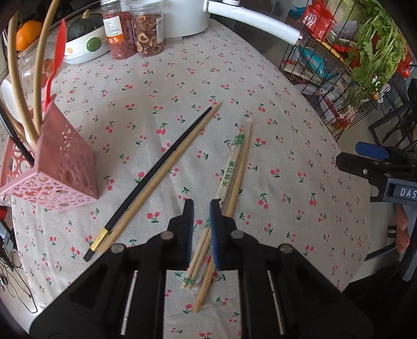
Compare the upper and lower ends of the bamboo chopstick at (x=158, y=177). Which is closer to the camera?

the lower end

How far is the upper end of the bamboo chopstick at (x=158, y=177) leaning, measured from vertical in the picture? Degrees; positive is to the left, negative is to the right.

-38

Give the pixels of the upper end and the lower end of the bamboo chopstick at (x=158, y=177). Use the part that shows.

(x=221, y=103) and (x=101, y=254)

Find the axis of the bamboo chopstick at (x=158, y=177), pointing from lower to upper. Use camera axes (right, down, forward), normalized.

[0.53, -0.76, 0.38]

